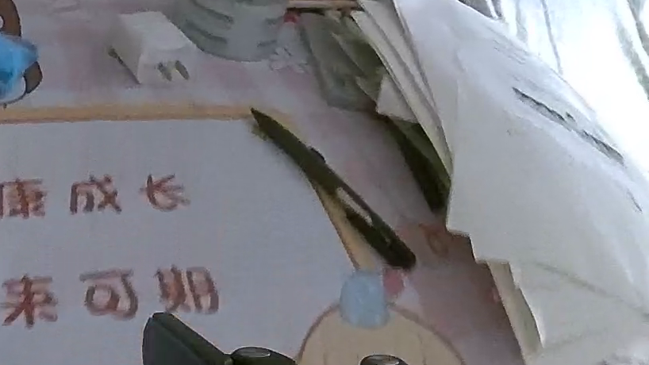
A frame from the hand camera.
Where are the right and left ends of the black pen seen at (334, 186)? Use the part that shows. (411, 268) and (251, 109)
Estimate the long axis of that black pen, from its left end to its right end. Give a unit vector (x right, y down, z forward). x=0.67, y=0.63, z=-0.39
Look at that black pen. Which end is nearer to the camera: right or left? right
